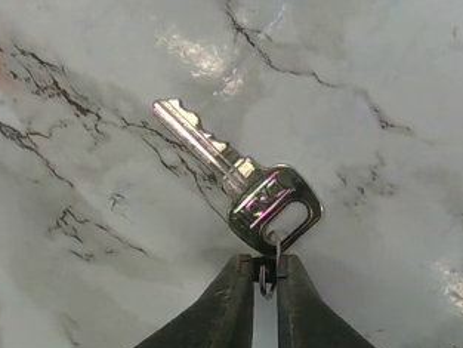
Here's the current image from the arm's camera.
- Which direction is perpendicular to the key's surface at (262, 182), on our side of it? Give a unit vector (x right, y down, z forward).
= x=-0.23, y=0.24, z=-0.94
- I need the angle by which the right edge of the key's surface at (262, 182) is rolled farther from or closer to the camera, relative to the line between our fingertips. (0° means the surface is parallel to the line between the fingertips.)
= 8 degrees closer to the camera.
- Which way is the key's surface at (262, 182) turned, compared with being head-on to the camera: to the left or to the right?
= To the left.
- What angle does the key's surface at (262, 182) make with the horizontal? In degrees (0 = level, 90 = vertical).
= 4 degrees.
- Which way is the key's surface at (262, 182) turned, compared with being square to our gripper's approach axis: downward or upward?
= Upward.
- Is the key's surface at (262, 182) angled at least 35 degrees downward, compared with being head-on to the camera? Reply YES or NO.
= NO
